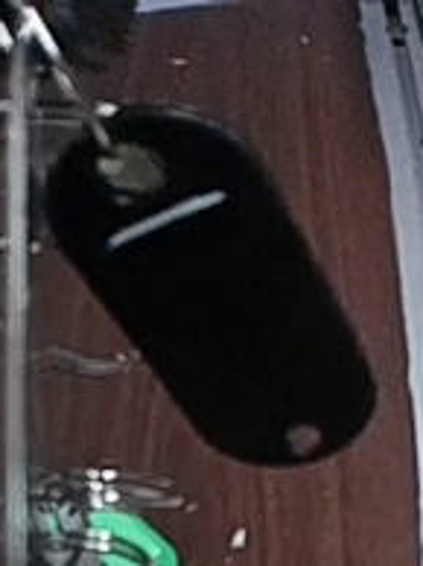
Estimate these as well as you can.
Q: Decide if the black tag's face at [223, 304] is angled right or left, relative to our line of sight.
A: right
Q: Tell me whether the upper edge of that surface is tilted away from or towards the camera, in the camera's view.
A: towards the camera
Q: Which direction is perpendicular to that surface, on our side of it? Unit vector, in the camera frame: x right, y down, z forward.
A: x=0.13, y=0.56, z=-0.82
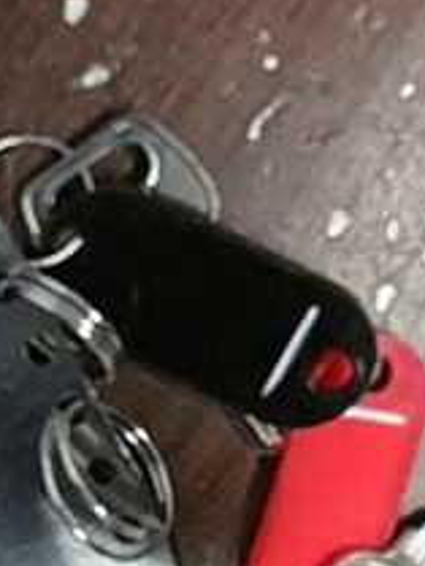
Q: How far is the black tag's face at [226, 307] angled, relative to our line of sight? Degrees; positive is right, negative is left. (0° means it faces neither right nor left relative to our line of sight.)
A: 1
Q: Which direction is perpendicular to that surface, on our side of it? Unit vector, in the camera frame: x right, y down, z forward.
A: x=0.01, y=0.25, z=-0.97
